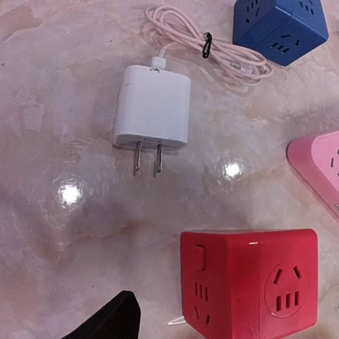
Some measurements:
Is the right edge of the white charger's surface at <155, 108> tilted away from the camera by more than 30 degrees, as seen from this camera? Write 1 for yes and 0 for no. 0
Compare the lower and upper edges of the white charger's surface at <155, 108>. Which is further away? upper
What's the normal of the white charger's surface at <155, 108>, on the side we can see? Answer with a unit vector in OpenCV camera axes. (0.31, -0.15, -0.94)
